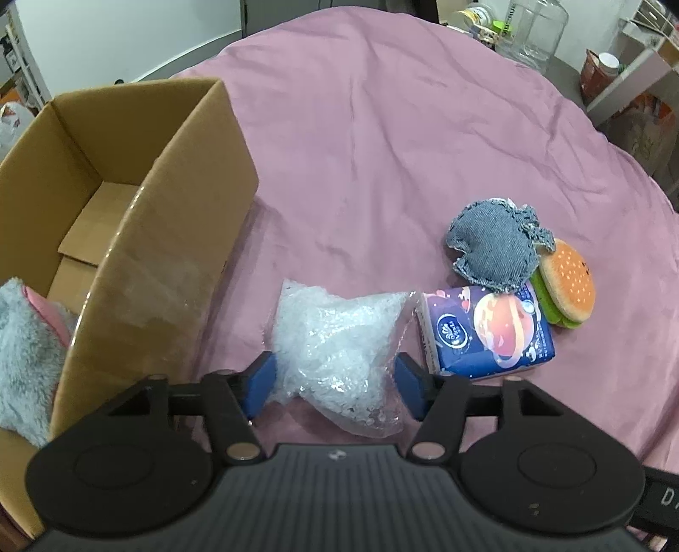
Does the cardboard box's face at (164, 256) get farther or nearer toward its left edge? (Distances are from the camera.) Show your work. Normal (right, down, forward): (0.97, 0.20, -0.11)
Result: nearer
